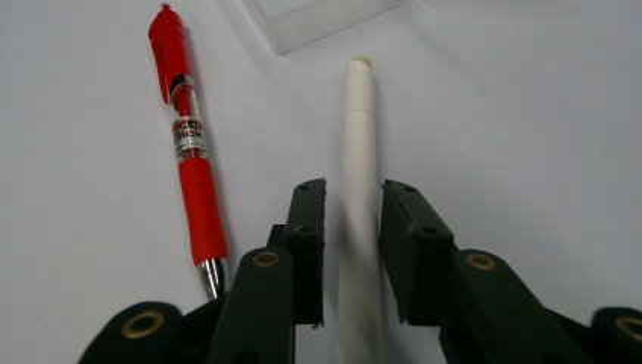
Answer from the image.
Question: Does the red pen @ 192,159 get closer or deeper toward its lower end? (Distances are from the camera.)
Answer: Closer

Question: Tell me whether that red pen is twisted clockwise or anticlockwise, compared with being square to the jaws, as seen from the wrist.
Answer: Anticlockwise

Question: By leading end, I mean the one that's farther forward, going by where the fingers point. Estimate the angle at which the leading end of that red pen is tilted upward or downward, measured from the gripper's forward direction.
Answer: Upward by 48°

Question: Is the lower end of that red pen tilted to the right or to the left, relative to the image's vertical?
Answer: To the right

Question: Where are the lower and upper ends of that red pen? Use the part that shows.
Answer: 220,297 and 162,5

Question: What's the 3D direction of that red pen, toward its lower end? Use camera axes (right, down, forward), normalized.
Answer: (0.32, 0.87, -0.38)

